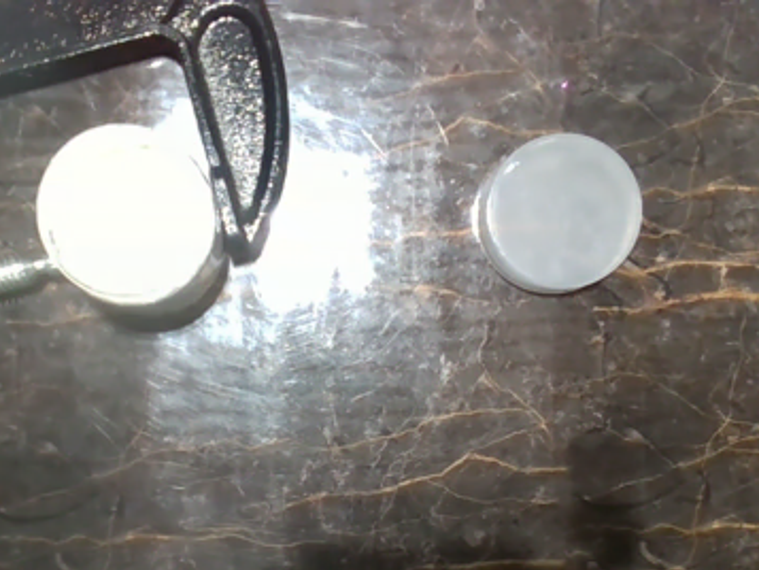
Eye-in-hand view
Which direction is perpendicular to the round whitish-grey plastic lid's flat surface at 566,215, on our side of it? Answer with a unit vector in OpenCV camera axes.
x=-0.01, y=0.00, z=-1.00
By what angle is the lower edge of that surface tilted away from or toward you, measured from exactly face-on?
toward by 4 degrees
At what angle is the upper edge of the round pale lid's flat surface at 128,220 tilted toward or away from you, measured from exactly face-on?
away by 5 degrees
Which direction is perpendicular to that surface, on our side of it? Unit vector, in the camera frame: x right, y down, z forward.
x=0.16, y=-0.03, z=-0.99
